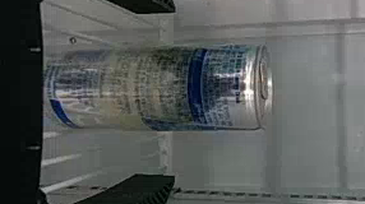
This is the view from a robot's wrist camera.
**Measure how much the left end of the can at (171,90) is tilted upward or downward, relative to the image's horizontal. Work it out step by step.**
Ends: left (44,88); right (271,91)
Result: Upward by 1 deg

